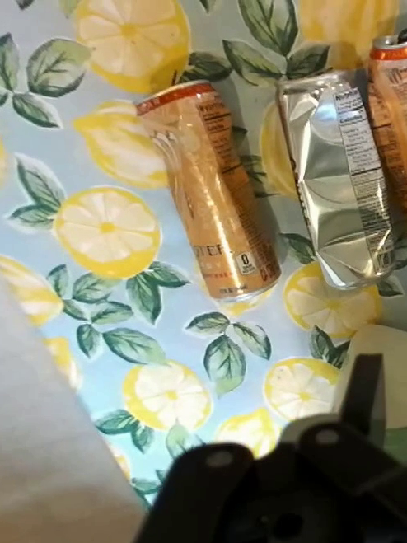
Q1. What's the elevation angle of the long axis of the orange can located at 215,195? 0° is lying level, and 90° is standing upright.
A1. 0°

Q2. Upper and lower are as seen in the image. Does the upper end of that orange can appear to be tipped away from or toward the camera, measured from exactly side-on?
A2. toward

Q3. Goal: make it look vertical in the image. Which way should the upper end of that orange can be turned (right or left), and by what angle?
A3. turn it 18° right

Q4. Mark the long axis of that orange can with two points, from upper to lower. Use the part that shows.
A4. 179,84 and 247,296

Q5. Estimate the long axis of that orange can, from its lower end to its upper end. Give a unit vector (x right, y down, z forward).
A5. [-0.29, -0.92, -0.26]

